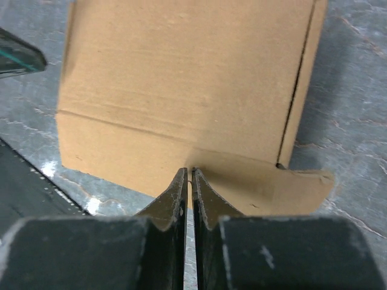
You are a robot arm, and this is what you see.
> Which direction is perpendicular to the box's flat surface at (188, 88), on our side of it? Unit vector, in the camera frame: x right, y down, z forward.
x=-0.37, y=0.03, z=-0.93
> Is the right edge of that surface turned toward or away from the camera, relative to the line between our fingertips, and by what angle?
23° toward the camera
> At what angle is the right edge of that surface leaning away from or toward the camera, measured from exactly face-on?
23° toward the camera
